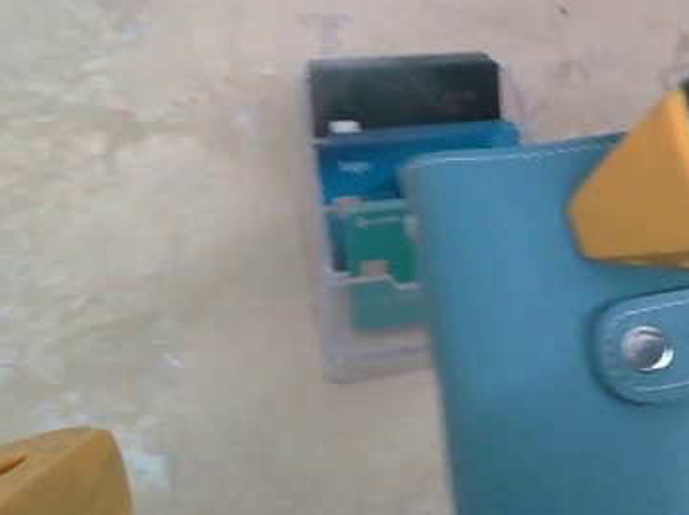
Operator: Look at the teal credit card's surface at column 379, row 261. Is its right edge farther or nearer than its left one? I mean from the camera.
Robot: farther
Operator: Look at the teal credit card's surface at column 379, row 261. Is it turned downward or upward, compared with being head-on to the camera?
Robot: down
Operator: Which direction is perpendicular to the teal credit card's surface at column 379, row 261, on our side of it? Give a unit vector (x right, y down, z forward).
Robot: (0.14, 0.41, -0.90)
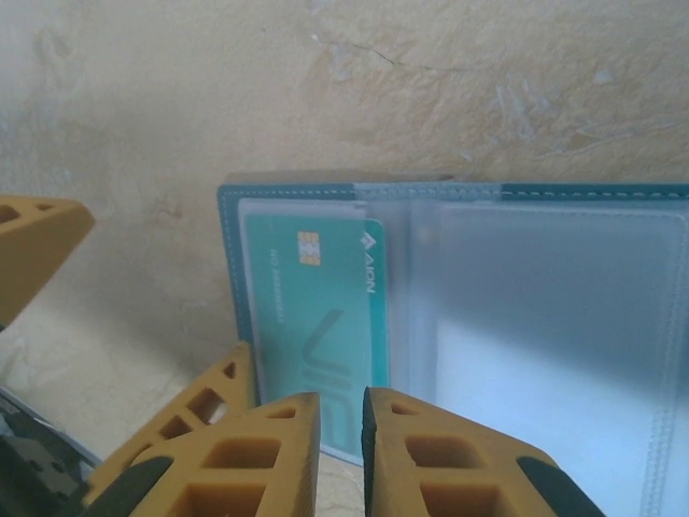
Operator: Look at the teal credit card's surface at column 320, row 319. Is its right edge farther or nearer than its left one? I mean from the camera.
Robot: nearer
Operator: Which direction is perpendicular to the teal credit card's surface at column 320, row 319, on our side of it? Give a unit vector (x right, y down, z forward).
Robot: (-0.49, 0.26, -0.83)
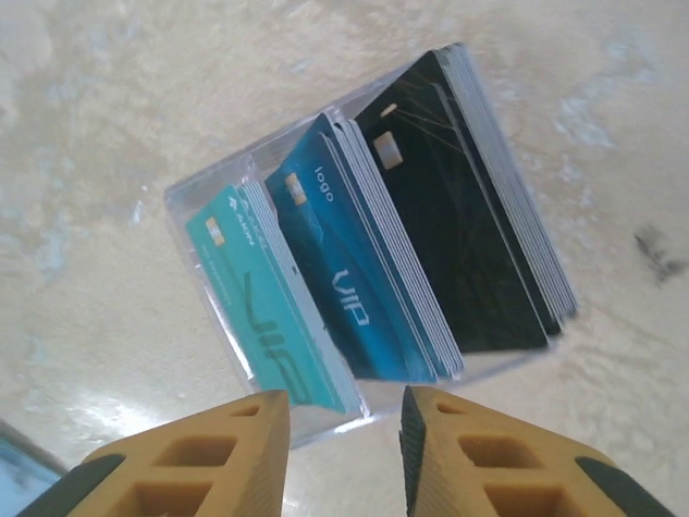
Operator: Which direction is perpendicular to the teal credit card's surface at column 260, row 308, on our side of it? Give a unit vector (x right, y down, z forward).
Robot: (-0.68, 0.35, -0.65)
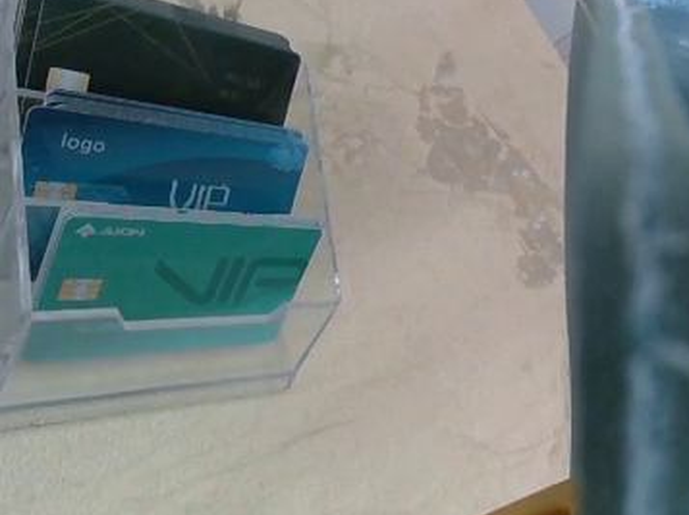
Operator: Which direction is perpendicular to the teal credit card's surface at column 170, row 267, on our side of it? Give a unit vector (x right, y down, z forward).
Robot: (0.50, 0.56, -0.67)
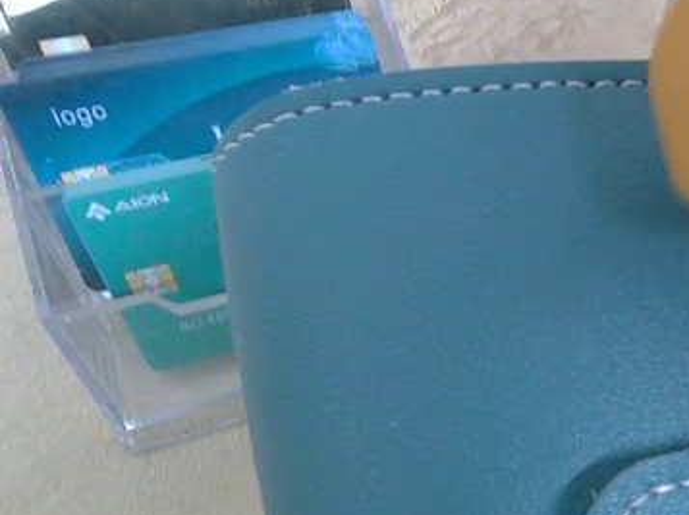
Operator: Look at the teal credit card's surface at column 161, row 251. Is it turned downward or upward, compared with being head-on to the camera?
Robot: down
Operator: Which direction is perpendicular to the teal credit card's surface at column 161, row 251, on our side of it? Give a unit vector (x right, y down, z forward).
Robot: (0.14, 0.43, -0.89)
